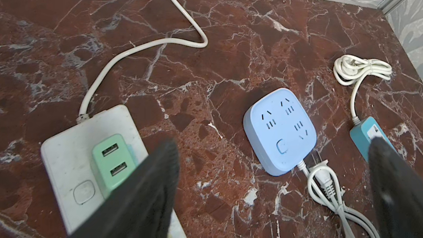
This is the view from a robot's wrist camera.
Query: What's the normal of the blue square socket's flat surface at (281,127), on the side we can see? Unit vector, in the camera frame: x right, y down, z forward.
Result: (0.31, -0.31, -0.90)
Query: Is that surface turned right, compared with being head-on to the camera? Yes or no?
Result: yes
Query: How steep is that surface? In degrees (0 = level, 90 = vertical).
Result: 1 degree
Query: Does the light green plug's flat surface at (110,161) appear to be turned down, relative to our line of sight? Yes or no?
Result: no
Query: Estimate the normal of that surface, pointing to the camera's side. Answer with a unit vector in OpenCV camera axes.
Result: (0.32, -0.35, -0.88)
